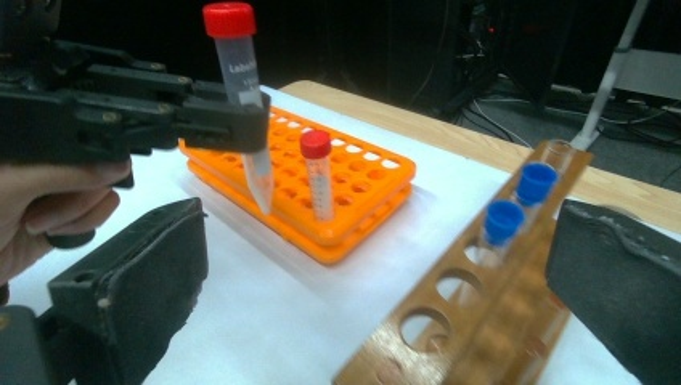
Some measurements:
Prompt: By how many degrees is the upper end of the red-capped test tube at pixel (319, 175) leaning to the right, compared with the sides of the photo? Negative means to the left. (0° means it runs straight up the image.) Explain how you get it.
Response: Ends: upper (313, 130); lower (325, 220)
Result: -7

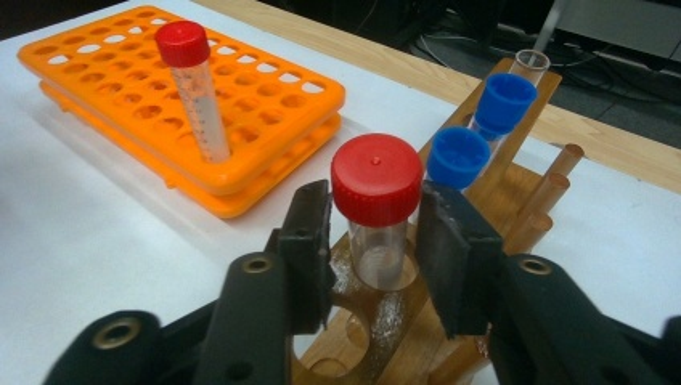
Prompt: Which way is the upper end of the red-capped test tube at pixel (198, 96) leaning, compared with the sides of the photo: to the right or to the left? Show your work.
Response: Ends: upper (176, 22); lower (217, 162)
Result: left

